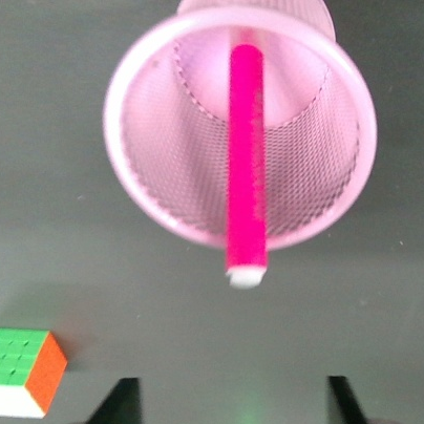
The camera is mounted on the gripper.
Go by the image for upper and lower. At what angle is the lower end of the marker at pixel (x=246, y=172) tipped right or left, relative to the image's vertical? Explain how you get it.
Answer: Ends: lower (x=245, y=288); upper (x=246, y=44)
Result: 0°.
